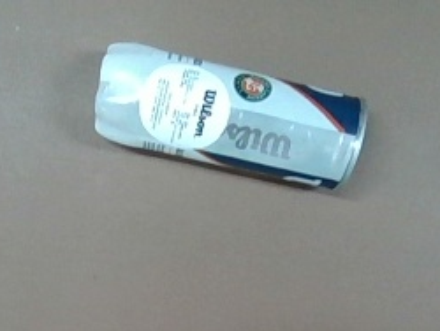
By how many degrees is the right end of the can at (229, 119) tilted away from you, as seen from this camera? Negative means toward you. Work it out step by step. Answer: Ends: right (359, 152); left (97, 86)
Axis, left to right (right, down, forward): x=0.97, y=0.24, z=0.07
Result: 4
